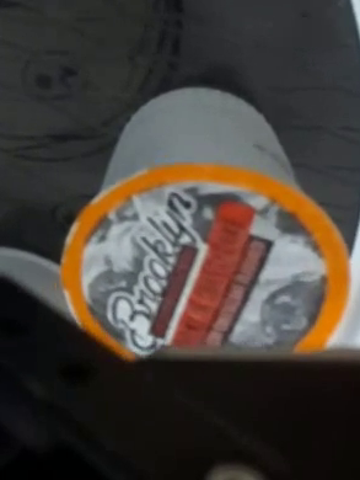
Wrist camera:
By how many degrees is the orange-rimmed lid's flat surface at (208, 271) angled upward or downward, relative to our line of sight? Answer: Down by 39 degrees.
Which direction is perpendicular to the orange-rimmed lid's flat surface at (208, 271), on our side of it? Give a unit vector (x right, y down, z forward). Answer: x=-0.02, y=0.60, z=-0.80
